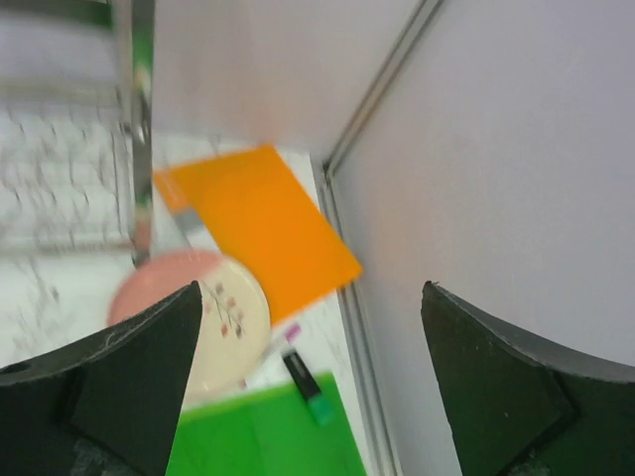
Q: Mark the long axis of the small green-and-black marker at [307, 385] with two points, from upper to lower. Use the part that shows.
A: [286, 350] and [328, 422]
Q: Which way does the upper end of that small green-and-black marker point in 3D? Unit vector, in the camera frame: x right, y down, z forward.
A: [-0.53, -0.79, 0.31]
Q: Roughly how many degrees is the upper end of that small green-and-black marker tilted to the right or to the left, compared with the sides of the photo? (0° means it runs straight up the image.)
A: 30° left
